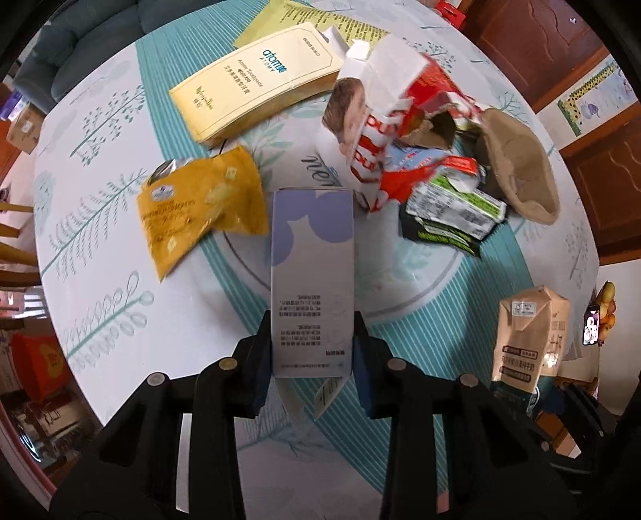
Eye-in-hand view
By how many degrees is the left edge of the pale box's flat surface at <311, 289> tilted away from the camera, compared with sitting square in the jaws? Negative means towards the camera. -1
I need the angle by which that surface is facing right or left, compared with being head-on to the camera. Right by 1 deg.
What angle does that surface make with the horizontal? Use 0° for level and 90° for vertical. 4 deg.
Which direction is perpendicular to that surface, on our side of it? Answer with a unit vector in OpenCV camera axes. x=0.06, y=-0.11, z=-0.99
